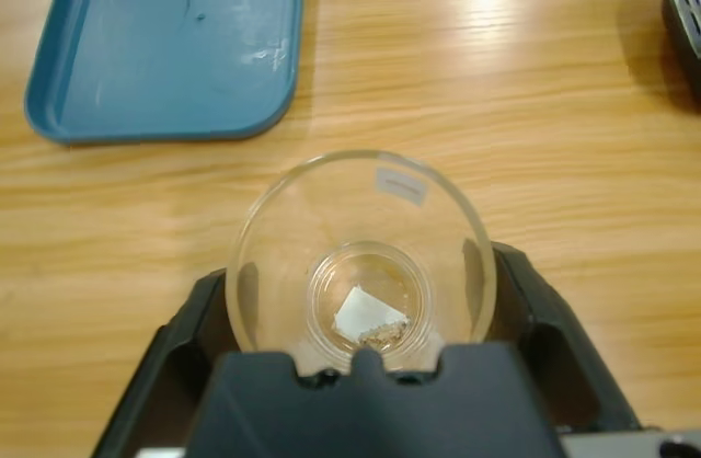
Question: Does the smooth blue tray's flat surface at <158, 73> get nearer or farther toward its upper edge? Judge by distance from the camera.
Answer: Farther

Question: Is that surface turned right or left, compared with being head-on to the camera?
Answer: Left

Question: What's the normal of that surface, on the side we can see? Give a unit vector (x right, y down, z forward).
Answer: [-0.10, -0.31, -0.94]

